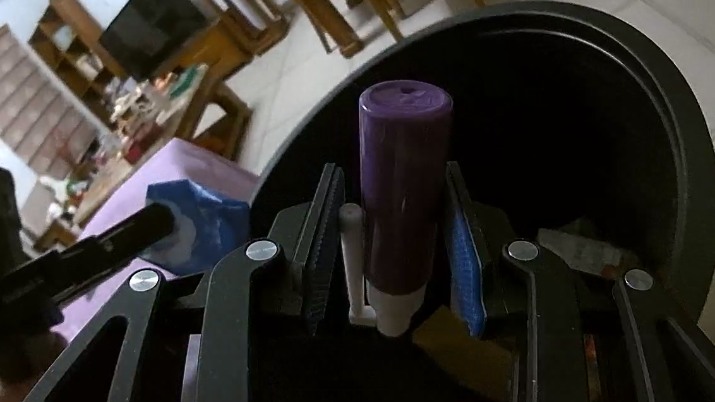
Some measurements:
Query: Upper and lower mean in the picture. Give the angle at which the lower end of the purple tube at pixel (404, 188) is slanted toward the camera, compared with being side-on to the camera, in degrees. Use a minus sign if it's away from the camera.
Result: -36
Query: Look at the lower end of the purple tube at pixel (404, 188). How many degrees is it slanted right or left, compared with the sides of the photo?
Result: 4 degrees left
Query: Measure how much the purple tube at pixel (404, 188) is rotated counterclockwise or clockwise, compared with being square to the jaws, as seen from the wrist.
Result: 2 degrees clockwise
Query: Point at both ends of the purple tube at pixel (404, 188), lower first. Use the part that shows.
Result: (396, 295) and (410, 80)
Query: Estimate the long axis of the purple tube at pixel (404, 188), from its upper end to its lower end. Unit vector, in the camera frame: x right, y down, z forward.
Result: [0.00, 0.82, 0.57]
